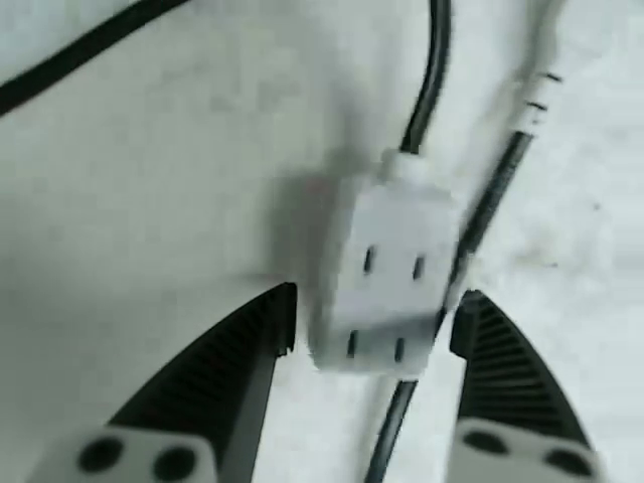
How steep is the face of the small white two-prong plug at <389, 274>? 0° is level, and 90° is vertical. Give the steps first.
Normal (right, down, forward): [0.14, 0.16, -0.98]
Up: [0.04, 0.14, -0.99]
Result: 6 degrees.
